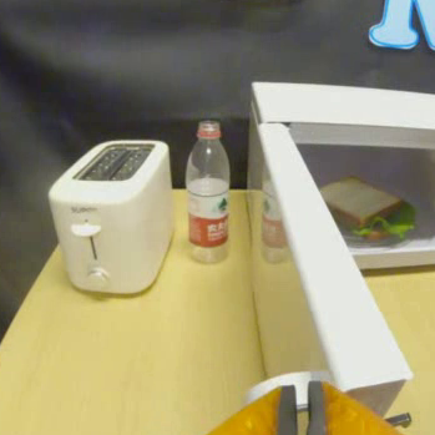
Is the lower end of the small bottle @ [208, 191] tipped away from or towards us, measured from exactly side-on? Away
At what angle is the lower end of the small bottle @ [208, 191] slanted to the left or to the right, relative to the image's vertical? 0°
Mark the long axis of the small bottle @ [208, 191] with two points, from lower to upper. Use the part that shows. [209, 262] and [209, 120]
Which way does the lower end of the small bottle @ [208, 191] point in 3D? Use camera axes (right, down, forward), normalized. x=0.00, y=0.95, z=0.31
